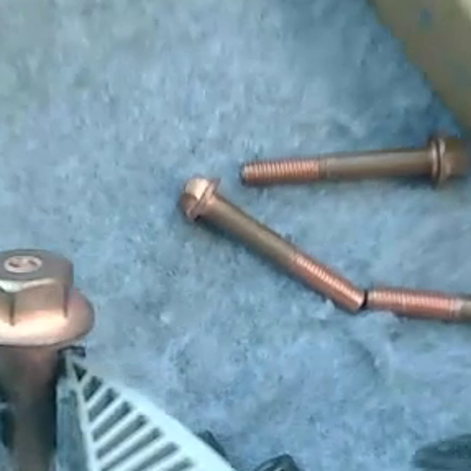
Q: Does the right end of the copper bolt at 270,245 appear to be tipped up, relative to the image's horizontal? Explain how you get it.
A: Ends: right 363,305; left 182,189
Result: No
